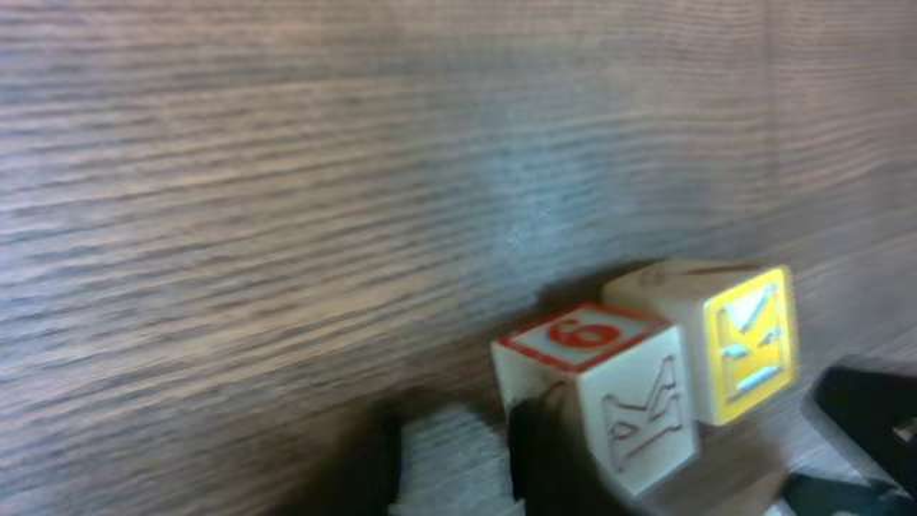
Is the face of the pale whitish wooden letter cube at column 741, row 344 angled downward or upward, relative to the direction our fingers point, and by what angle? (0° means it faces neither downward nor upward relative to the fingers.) upward by 24 degrees
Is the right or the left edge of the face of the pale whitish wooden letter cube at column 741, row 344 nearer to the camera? the left edge
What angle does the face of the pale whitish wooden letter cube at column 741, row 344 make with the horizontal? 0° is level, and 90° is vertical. 1 degree
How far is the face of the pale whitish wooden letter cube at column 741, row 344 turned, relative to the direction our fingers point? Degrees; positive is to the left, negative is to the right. -27
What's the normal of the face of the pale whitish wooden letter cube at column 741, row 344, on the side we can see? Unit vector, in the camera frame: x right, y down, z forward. x=0.42, y=0.04, z=-0.91
